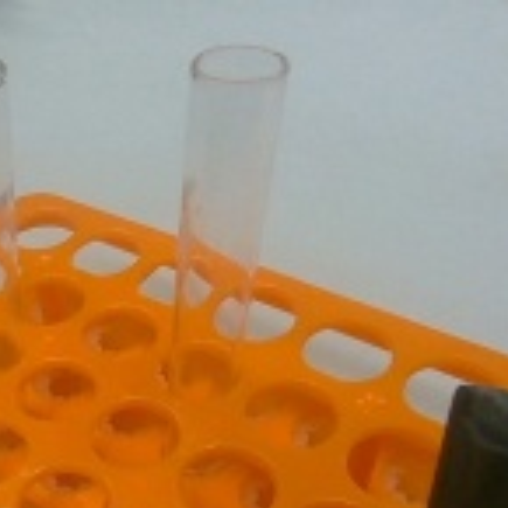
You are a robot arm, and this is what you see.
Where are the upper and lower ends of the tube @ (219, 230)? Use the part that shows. (240, 47) and (200, 396)
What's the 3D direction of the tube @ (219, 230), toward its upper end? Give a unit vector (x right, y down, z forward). x=0.10, y=-0.78, z=-0.62
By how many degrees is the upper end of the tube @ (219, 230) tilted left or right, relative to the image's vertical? 6 degrees right
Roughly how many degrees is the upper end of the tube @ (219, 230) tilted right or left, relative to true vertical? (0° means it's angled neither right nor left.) 4 degrees right
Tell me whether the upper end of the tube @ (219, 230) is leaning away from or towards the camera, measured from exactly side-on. towards
